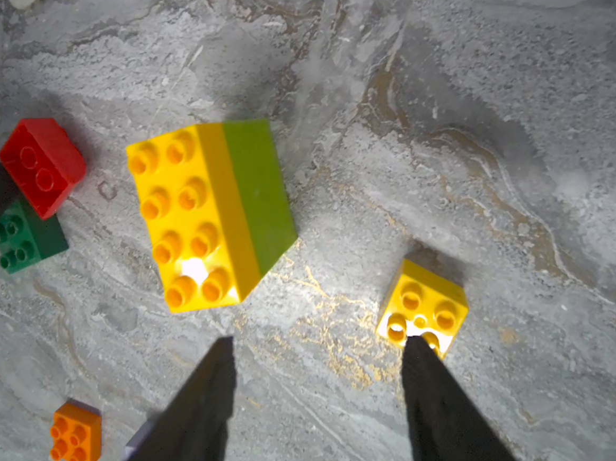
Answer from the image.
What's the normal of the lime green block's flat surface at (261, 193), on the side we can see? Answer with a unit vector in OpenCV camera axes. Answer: x=0.92, y=-0.17, z=-0.35
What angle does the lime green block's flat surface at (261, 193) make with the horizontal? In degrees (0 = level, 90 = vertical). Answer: 89 degrees
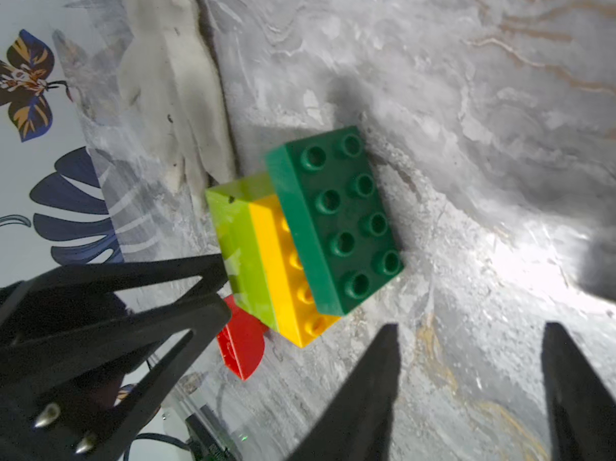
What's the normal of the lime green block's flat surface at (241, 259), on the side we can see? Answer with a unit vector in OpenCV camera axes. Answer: x=-0.84, y=0.35, z=-0.41
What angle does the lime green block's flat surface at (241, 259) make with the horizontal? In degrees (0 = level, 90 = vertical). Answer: 3 degrees
